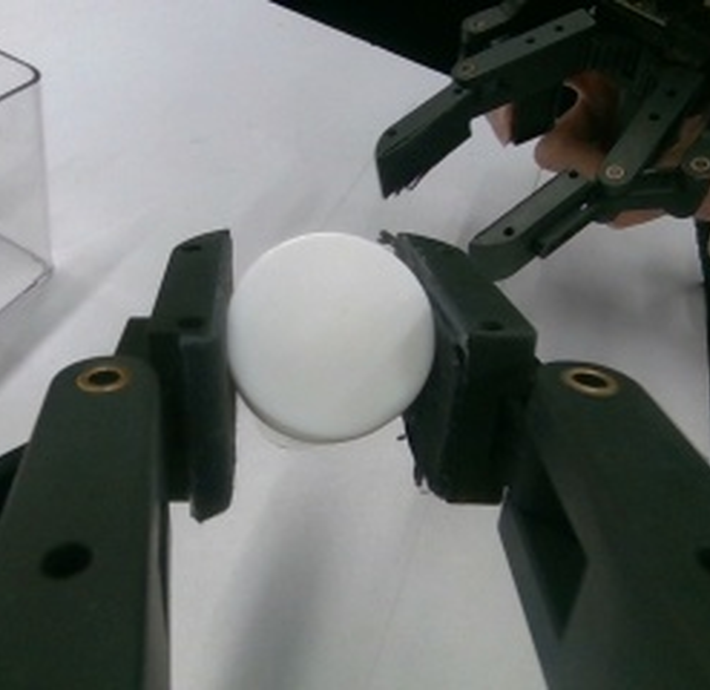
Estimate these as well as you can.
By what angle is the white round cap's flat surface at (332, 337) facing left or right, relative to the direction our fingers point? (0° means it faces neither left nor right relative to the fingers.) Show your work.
Normal (right, down, forward): [0.14, -0.19, -0.97]
Fingers: [-0.13, -0.30, 0.95]
Result: 0 deg
